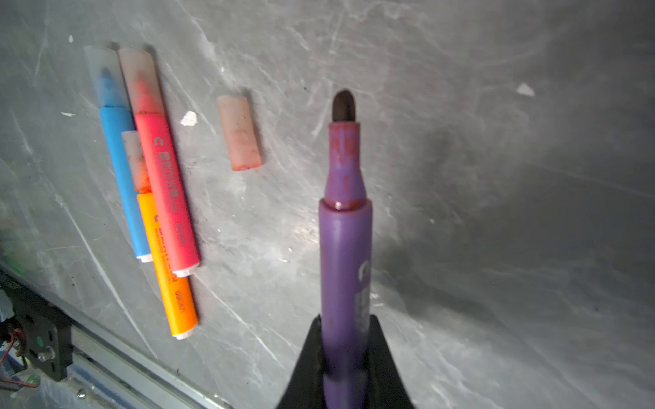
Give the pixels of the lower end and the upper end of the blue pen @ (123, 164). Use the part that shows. (141, 263) and (100, 47)
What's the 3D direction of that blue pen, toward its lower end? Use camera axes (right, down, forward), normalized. [0.13, 0.99, 0.10]
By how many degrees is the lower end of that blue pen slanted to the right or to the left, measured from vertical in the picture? Right by 11 deg.
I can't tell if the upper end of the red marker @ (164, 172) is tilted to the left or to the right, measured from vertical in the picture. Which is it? Left.
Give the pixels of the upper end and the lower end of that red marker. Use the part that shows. (133, 48) and (190, 275)
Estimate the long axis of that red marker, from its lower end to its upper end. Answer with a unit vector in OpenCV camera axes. [-0.18, -0.97, -0.14]
